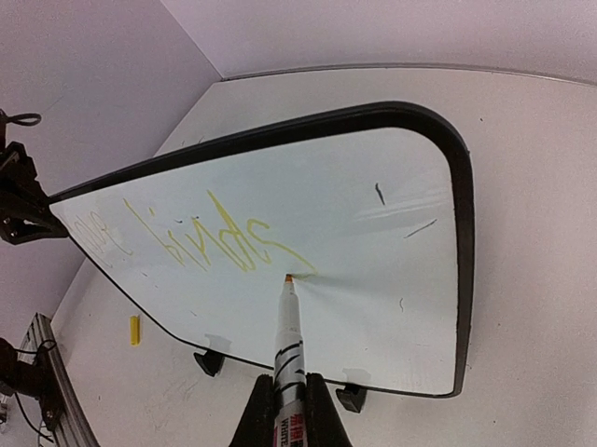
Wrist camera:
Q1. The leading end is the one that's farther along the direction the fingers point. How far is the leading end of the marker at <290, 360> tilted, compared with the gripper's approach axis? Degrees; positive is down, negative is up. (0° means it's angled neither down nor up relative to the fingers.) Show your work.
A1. Ends: upper <289, 275>; lower <290, 446>
Axis, lower to upper (right, down, forward): (-0.03, -0.38, 0.92)
Fingers: (-0.02, -0.44, 0.90)
Result: 4

